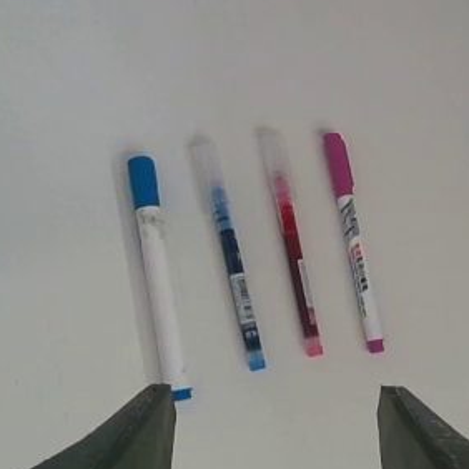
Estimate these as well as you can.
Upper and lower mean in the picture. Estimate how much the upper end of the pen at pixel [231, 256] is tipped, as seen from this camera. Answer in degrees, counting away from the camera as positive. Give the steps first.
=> Ends: upper [203, 137]; lower [259, 370]
Axis, lower to upper (right, down, forward): (-0.22, -0.92, 0.31)
Result: 17
